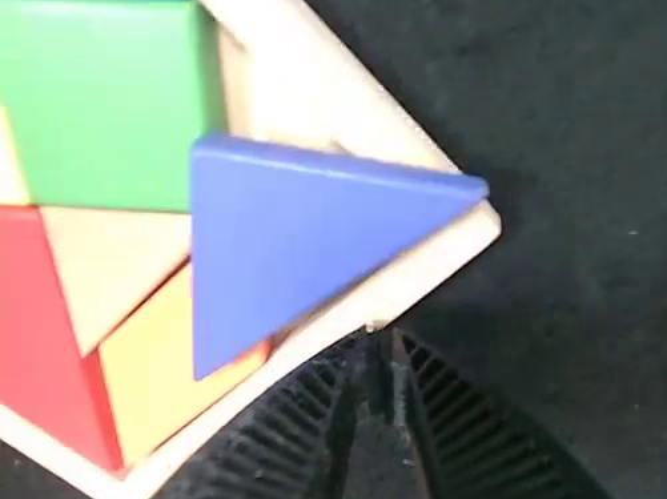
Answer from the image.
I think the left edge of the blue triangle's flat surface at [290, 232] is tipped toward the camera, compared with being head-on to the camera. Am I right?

Nope.

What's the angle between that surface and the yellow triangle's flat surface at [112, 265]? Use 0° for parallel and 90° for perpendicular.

4°.

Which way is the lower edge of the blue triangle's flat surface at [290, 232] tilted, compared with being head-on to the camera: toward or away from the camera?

Away from the camera.

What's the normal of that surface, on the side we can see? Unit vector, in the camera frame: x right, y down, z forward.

[-0.16, 0.48, -0.86]

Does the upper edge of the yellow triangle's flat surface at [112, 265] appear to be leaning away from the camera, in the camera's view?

Nope.

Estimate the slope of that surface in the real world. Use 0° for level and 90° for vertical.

1°.

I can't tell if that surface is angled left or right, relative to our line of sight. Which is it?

Left.

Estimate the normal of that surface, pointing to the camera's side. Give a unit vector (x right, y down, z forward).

[-0.16, 0.42, -0.89]

